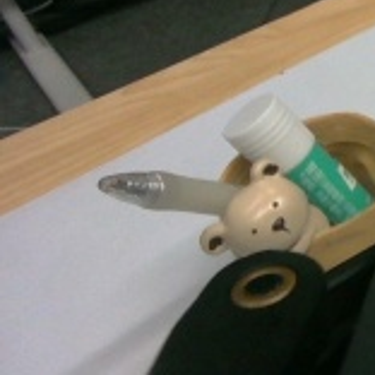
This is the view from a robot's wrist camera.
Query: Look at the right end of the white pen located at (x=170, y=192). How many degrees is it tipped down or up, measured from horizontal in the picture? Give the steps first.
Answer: Ends: right (x=234, y=200); left (x=99, y=183)
Result: 7° down
